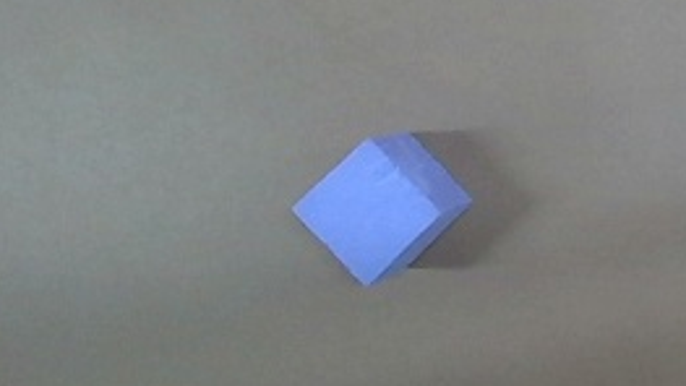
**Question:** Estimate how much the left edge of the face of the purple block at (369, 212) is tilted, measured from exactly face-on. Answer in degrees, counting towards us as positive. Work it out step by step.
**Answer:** Normal (right, down, forward): [-0.40, 0.12, -0.91]
Result: -22

